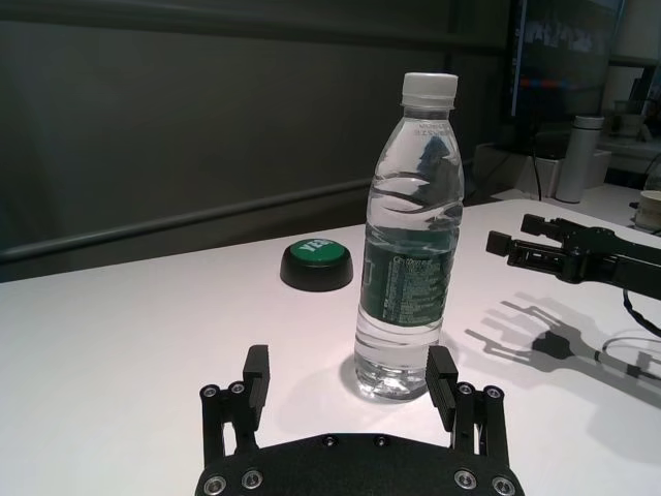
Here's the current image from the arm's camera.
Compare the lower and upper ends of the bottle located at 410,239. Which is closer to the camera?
the upper end

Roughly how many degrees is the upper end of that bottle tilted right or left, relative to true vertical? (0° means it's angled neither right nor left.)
0°

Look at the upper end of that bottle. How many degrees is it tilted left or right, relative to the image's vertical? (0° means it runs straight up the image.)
7° right

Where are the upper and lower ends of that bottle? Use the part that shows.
430,73 and 390,399

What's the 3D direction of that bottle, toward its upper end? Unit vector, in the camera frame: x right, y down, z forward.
[0.06, -0.95, -0.31]

